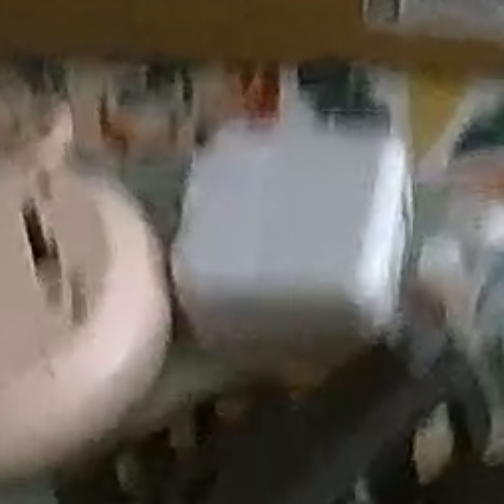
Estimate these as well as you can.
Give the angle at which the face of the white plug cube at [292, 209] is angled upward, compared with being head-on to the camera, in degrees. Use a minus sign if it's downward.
39
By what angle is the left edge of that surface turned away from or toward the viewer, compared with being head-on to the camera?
11° away from the viewer
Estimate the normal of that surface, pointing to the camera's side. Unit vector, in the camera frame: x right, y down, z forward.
(-0.18, -0.60, -0.78)
